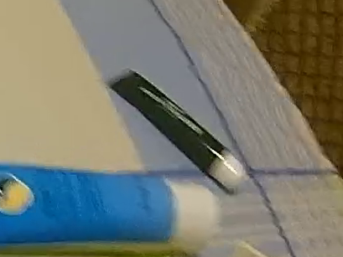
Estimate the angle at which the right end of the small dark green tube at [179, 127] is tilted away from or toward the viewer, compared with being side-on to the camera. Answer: 11° toward.
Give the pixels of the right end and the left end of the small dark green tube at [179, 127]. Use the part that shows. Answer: [238, 185] and [116, 72]
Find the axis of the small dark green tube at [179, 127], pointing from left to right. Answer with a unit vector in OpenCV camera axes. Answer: x=0.74, y=0.64, z=-0.20
